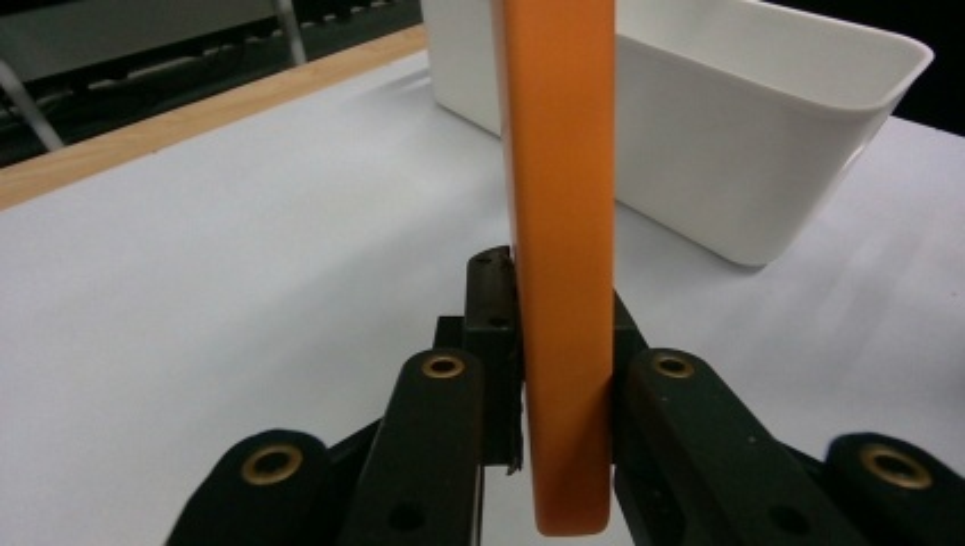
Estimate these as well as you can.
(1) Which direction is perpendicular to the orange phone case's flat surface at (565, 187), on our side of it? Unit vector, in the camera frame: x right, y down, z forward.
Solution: x=-0.02, y=0.34, z=-0.94
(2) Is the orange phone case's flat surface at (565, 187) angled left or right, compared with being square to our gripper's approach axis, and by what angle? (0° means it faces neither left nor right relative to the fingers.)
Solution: 1 degree left
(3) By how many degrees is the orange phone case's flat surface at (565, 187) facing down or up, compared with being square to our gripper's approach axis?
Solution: 2 degrees down
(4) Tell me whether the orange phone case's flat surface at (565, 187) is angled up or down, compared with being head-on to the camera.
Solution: down
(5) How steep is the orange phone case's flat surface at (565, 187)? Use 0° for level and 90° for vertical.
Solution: 64 degrees
